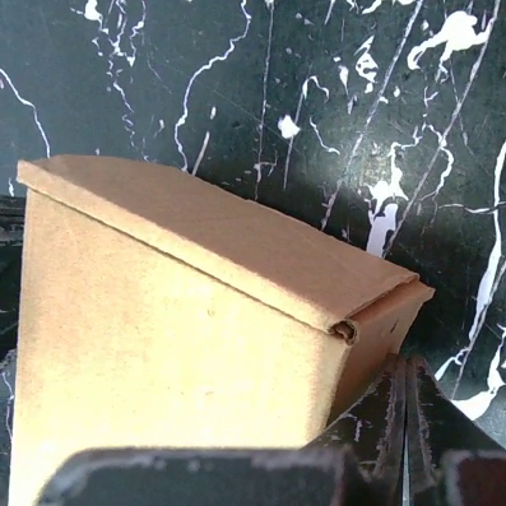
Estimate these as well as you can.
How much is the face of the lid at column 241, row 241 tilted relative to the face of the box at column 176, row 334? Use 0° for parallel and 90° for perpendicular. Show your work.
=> Normal (right, down, forward): x=0.23, y=-0.91, z=-0.35
Other normal: x=-0.58, y=0.16, z=-0.80
Result: 90 degrees
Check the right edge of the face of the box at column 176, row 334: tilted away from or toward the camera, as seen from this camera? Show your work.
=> Normal (right, down, forward): x=-0.58, y=0.16, z=-0.80
Result: toward the camera
